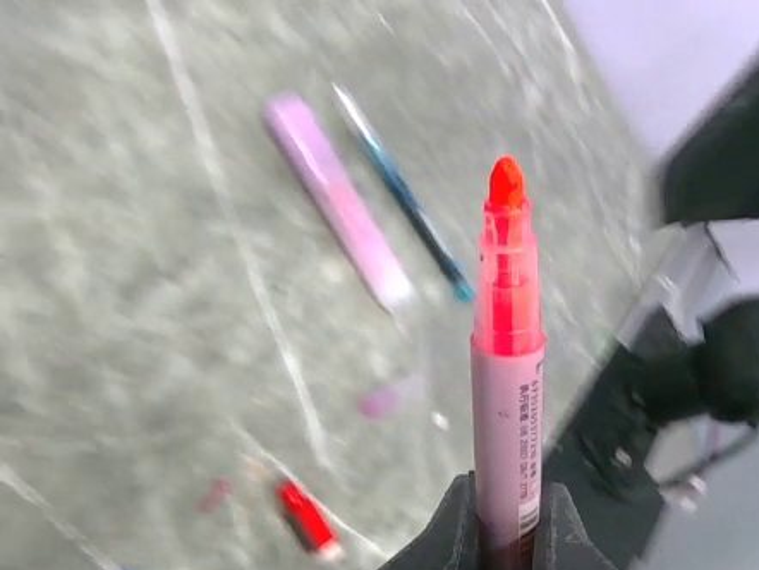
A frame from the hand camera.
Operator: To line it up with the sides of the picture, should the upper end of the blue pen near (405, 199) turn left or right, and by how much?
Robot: Turn it 32° right.
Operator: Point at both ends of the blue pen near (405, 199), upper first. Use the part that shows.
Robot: (333, 85) and (469, 300)
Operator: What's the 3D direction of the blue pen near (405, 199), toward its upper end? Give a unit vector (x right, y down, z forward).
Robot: (-0.55, -0.84, 0.00)
